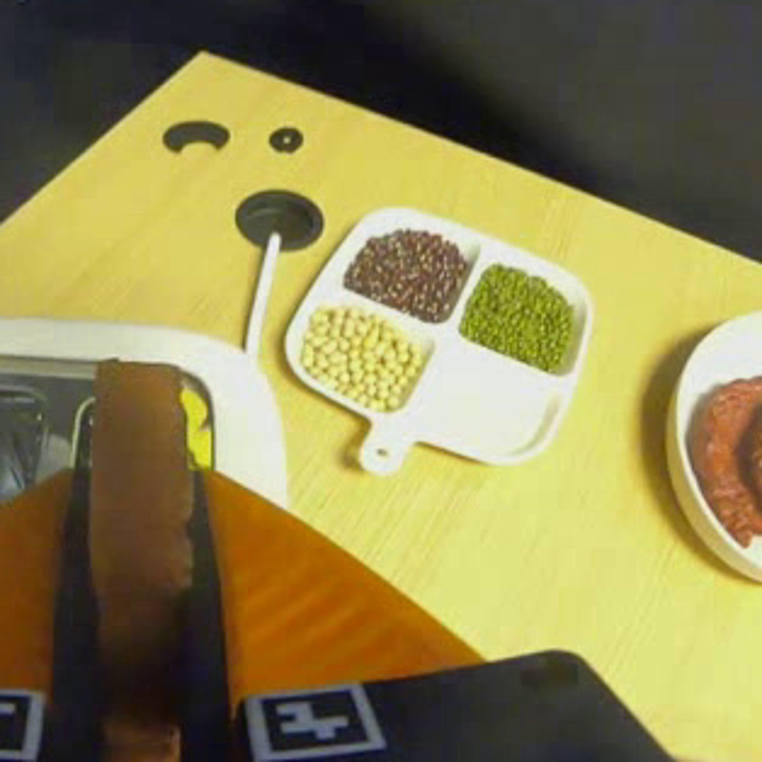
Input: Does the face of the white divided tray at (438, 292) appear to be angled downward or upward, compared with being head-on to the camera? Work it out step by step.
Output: Normal (right, down, forward): (0.22, -0.50, -0.84)
Result: upward
